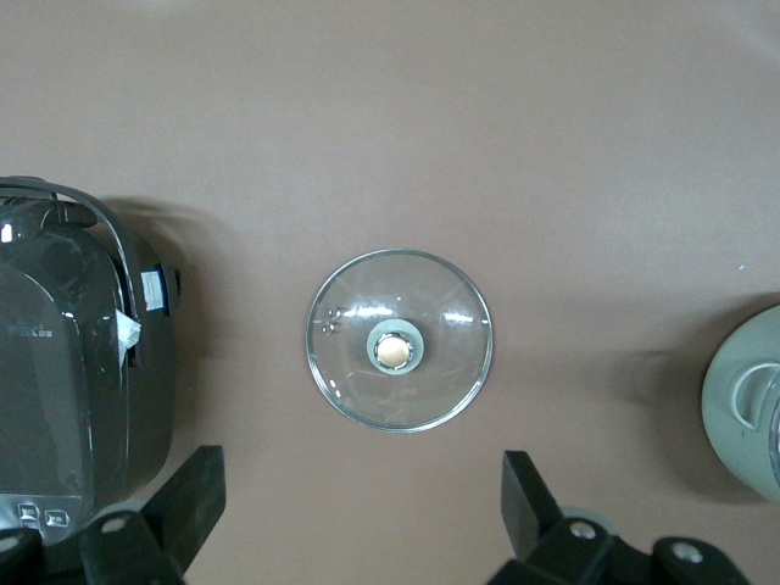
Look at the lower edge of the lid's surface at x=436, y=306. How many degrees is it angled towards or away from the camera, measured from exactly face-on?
away from the camera by 7 deg

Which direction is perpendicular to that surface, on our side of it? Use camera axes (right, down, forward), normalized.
(-0.08, 0.08, -0.99)

